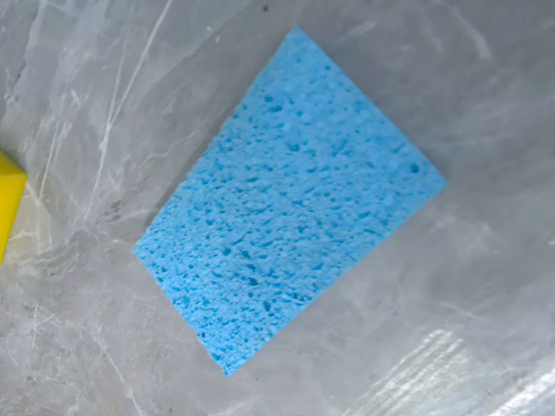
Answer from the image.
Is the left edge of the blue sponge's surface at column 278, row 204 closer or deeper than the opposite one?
deeper
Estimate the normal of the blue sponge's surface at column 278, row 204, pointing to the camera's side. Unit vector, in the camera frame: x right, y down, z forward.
[-0.36, 0.10, -0.93]
